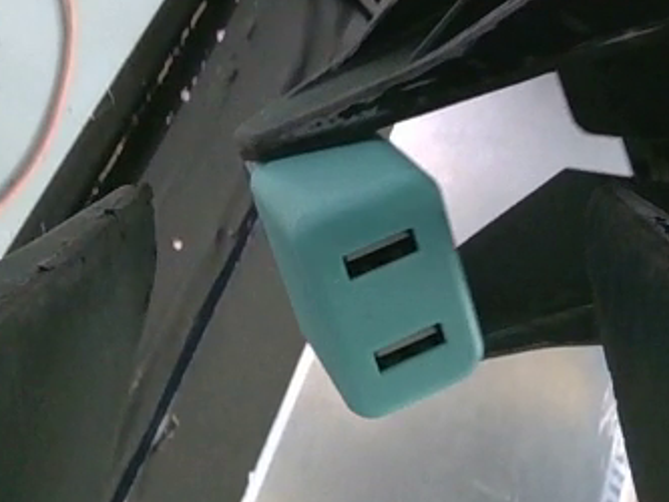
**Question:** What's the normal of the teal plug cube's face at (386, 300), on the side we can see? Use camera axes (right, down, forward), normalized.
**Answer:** [0.27, 0.36, -0.90]

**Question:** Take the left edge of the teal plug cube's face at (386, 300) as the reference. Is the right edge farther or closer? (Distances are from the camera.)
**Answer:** Farther

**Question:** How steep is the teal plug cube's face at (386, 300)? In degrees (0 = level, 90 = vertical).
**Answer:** 34 degrees

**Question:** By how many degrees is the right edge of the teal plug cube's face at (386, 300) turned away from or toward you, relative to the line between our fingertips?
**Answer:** 18 degrees away from me

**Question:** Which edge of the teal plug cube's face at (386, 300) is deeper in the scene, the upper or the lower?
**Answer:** The lower edge

